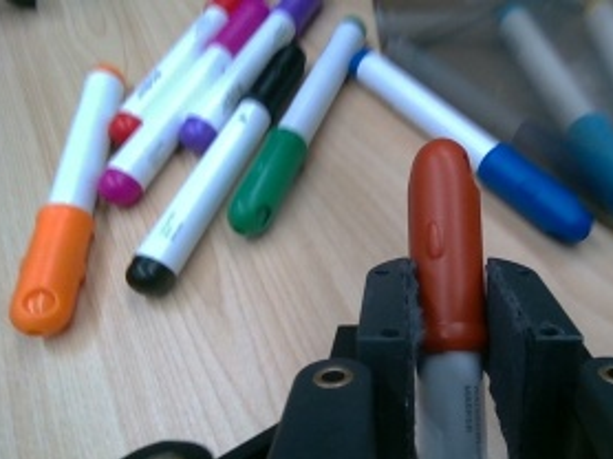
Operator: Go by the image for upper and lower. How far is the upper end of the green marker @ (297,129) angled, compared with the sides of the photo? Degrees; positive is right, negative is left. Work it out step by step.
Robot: Ends: upper (358,19); lower (238,232)
Result: 29
